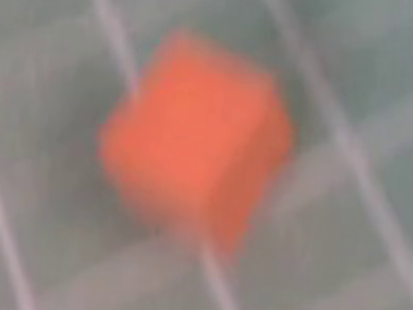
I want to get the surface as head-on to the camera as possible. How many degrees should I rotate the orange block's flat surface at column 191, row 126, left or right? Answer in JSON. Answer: {"turn": "right", "degrees": 14}
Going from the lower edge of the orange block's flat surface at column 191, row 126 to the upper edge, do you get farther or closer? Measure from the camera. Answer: farther
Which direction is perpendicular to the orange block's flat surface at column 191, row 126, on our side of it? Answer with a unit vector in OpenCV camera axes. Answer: (-0.22, -0.39, -0.90)
